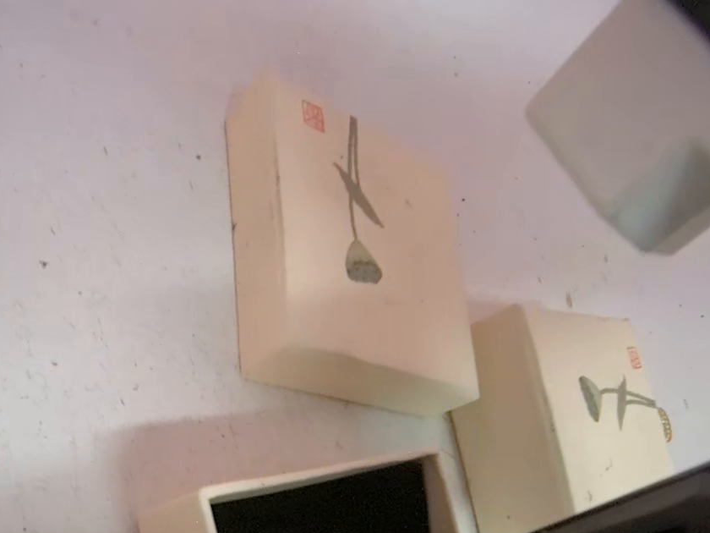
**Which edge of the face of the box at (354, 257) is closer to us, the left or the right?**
The left edge

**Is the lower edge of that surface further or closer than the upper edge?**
Closer

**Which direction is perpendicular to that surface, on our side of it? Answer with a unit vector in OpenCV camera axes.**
[0.70, -0.45, -0.56]

